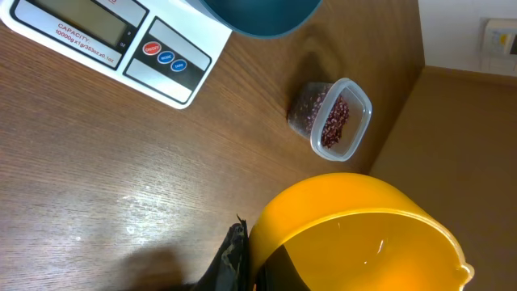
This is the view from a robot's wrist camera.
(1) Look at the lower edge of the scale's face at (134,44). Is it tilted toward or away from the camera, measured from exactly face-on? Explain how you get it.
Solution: Normal (right, down, forward): [0.63, 0.46, -0.63]
Result: away from the camera
